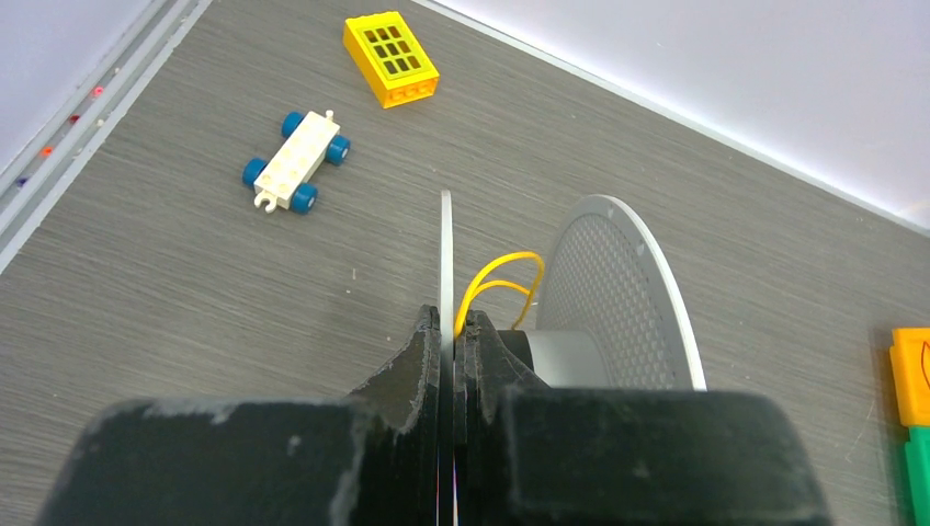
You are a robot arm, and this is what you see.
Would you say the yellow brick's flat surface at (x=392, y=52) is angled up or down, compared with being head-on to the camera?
Up
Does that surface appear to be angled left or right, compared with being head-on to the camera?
Right
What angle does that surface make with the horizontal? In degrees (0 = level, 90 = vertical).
1 deg
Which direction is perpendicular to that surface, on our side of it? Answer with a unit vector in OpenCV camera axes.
[0.28, -0.36, -0.89]
